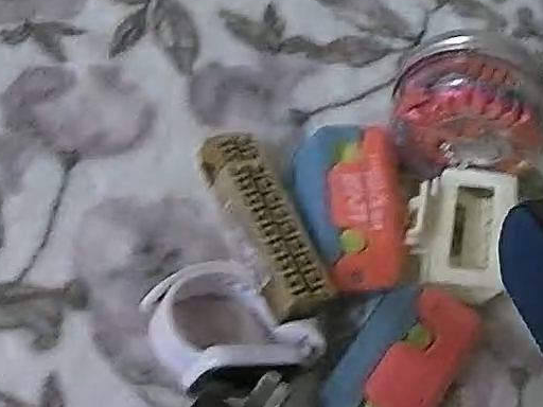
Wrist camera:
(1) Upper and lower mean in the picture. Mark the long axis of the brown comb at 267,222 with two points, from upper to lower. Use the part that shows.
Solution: 221,131 and 314,313
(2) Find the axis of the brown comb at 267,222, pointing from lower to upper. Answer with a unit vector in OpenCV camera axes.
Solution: x=-0.41, y=-0.78, z=0.47
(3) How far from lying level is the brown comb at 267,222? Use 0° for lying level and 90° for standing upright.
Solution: 16 degrees
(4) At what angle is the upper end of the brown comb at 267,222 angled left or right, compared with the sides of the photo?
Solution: 27 degrees left
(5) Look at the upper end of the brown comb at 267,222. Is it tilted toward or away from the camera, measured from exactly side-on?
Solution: Away
